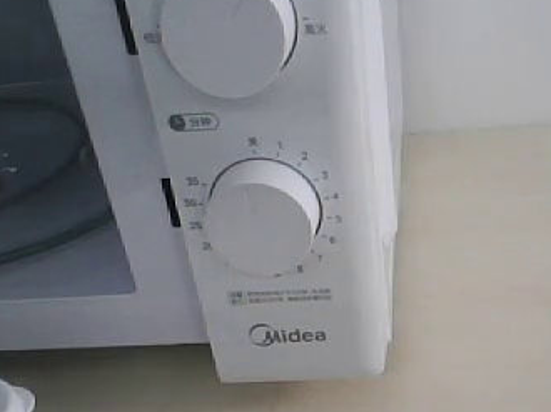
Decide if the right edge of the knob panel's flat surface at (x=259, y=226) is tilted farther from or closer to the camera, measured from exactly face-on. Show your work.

Normal (right, down, forward): [-0.22, 0.47, -0.85]
Result: closer

